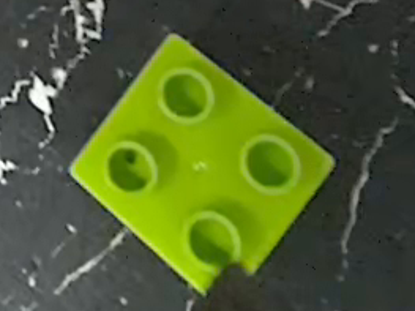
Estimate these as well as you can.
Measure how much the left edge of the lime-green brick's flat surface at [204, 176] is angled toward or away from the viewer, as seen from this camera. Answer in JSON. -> {"direction": "toward", "degrees": 1}
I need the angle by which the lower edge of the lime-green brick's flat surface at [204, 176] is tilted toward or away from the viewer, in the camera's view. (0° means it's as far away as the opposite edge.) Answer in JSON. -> {"direction": "away", "degrees": 2}
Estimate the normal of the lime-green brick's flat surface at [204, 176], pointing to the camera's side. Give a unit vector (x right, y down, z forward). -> [0.03, 0.01, -1.00]
